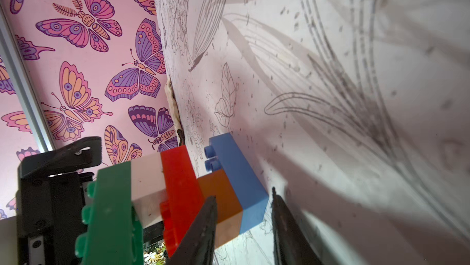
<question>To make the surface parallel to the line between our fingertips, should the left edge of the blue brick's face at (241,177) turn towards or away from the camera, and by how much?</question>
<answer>turn it 6 degrees away from the camera</answer>
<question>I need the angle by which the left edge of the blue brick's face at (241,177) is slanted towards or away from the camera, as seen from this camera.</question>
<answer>7 degrees towards</answer>
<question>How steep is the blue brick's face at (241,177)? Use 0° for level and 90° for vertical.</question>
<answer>90 degrees</answer>
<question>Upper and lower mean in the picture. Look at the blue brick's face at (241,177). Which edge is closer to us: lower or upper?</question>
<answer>lower</answer>
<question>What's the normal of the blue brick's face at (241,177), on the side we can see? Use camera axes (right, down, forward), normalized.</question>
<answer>(0.08, -0.76, -0.65)</answer>
